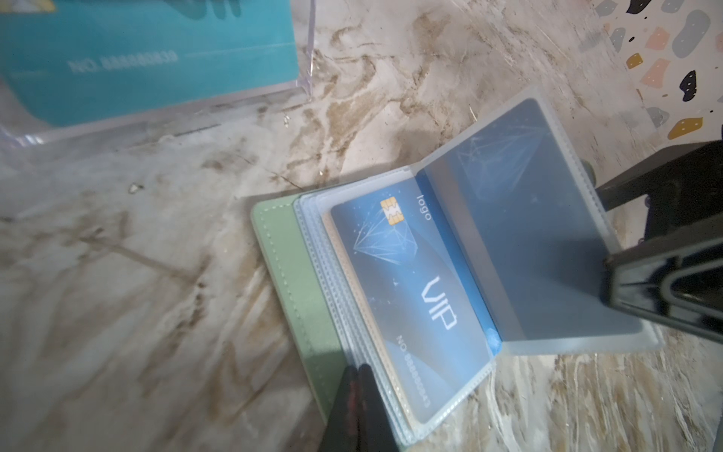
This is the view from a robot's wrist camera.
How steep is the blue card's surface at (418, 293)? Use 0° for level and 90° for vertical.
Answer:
3 deg
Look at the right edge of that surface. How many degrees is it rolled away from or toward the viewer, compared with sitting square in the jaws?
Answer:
away by 23 deg
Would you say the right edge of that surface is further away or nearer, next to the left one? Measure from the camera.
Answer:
further away
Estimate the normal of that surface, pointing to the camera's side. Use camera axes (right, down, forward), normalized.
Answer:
x=0.41, y=-0.30, z=-0.86
